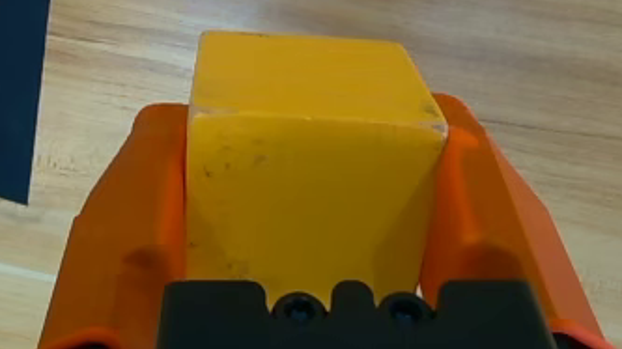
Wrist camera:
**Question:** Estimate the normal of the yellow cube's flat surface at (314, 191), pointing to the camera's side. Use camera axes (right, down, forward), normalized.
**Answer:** (0.07, 0.53, -0.85)

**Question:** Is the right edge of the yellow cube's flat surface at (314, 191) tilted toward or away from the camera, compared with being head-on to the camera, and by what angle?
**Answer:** 5° away

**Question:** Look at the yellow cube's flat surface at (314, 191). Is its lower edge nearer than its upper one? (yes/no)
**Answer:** no

